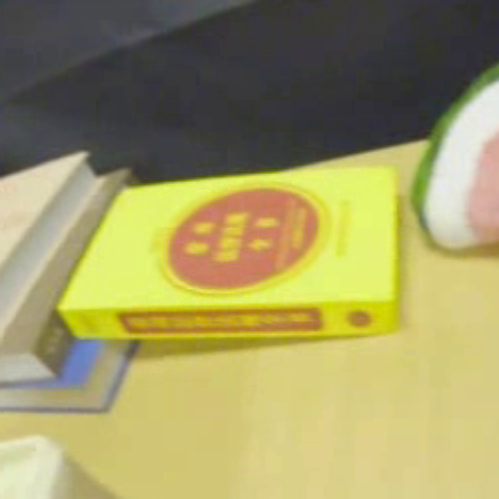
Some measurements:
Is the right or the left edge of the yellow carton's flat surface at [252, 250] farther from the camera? the left edge
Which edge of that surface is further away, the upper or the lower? the upper edge
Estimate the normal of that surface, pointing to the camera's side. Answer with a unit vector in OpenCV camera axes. [-0.24, -0.72, -0.65]
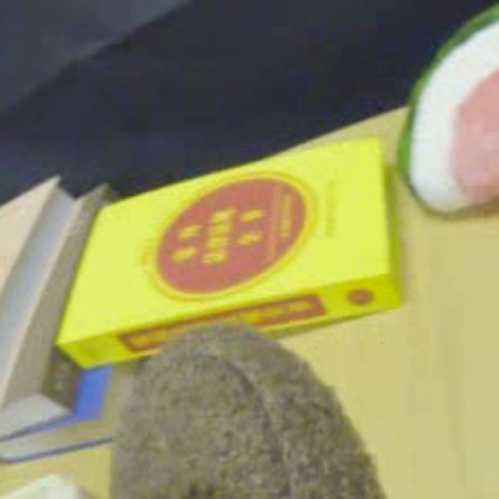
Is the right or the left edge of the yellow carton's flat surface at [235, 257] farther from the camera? the left edge
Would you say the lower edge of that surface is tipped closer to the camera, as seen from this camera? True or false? true
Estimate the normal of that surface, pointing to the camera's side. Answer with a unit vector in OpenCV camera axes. [-0.38, -0.66, -0.65]
